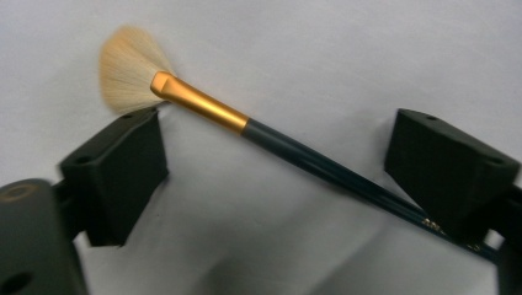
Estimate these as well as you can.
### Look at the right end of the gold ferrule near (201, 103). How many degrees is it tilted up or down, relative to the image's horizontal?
28° down

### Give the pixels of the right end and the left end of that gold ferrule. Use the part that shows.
(244, 126) and (153, 78)

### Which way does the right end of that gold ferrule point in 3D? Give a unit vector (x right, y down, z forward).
[0.89, 0.47, 0.00]

